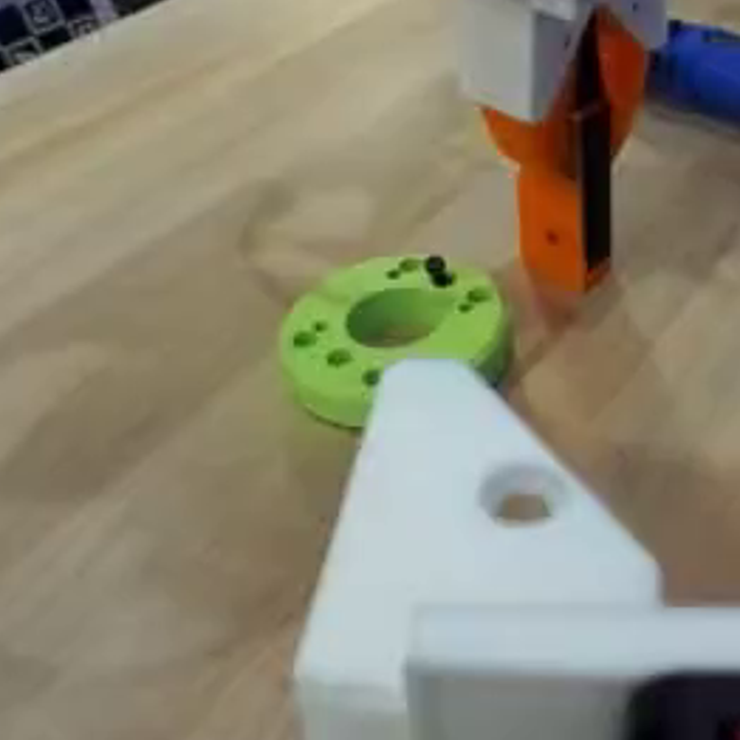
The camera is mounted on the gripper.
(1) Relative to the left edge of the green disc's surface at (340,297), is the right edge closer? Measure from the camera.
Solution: yes
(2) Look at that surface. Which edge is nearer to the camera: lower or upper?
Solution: lower
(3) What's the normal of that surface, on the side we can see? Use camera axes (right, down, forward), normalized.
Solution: x=-0.18, y=-0.73, z=-0.66
